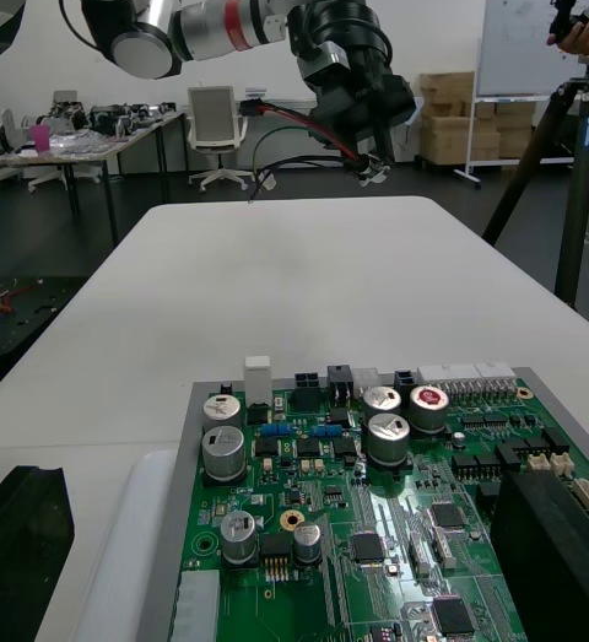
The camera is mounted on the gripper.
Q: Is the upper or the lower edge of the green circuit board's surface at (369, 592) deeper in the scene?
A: the upper edge
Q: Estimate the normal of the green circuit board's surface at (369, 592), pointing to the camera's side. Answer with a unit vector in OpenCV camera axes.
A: x=-0.02, y=-0.87, z=-0.49
